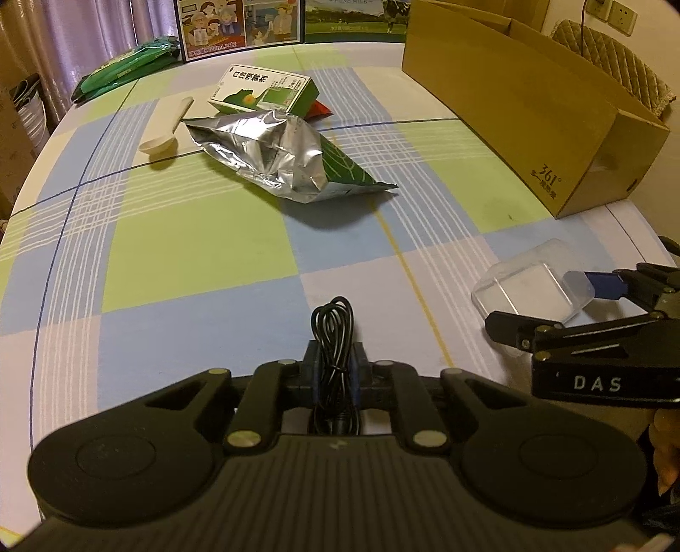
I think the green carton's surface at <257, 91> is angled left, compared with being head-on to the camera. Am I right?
Yep
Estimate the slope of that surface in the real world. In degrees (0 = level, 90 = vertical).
35°
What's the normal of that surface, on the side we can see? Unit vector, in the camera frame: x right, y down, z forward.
x=-0.25, y=-0.04, z=-0.97
